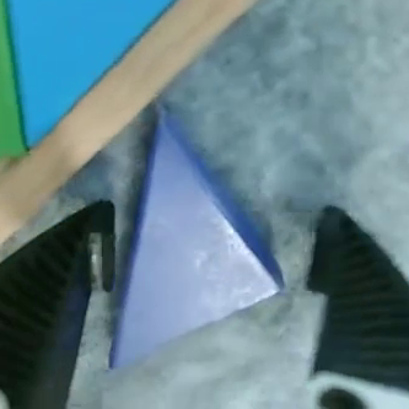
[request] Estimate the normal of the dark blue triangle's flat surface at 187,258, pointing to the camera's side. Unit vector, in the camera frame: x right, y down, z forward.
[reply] (0.01, 0.50, -0.87)
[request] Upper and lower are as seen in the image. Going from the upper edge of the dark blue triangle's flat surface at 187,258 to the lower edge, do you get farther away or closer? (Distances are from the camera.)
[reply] Farther away.
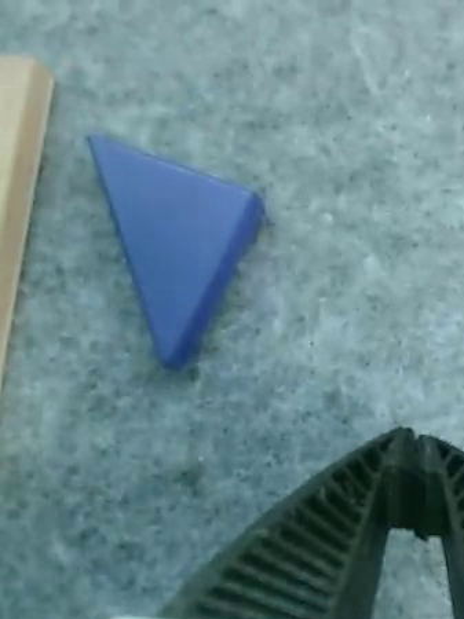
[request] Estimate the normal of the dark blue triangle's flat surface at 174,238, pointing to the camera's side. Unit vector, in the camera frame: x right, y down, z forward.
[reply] (-0.36, -0.27, -0.89)
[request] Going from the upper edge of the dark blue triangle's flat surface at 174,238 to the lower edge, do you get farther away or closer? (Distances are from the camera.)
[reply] Closer.
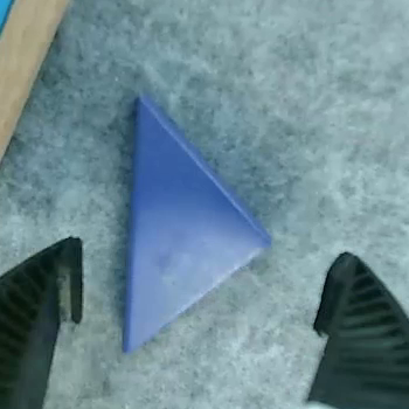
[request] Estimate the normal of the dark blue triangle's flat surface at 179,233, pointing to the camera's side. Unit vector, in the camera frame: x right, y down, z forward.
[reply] (0.12, 0.31, -0.94)
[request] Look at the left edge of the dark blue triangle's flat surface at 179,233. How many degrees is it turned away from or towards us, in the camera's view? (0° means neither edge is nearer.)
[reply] Towards by 5 degrees.
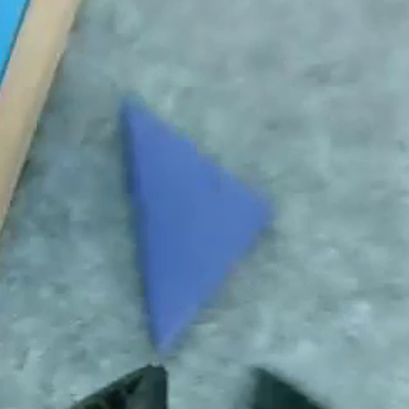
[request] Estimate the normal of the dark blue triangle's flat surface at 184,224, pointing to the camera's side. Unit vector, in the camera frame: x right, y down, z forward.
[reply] (-0.04, -0.16, -0.99)
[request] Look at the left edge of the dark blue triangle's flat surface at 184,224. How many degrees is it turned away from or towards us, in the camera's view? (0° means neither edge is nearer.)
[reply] Away by 4 degrees.
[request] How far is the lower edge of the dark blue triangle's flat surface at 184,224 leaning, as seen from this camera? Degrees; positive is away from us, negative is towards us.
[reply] -8
